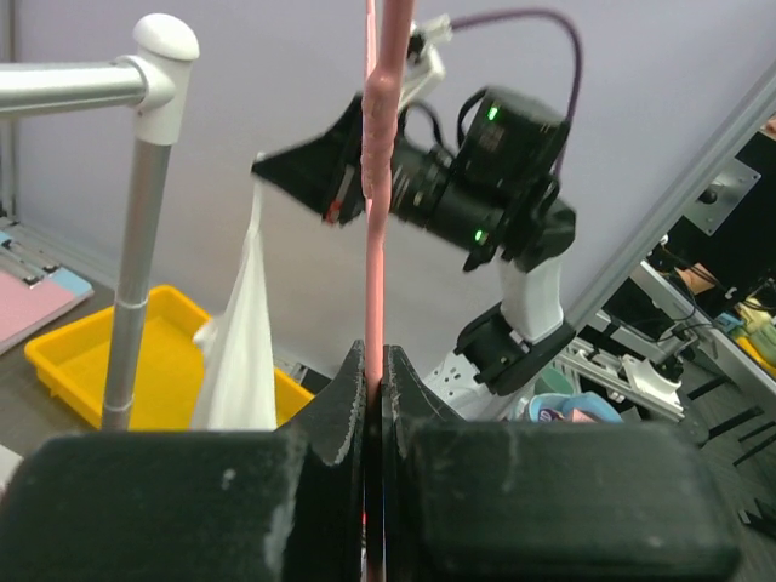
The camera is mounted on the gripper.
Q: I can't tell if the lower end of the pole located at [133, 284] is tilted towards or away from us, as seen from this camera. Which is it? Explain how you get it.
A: Ends: lower [115, 429]; upper [152, 141]
Axis, upper to lower (right, down, forward): (-0.39, 0.73, 0.55)
Result: away
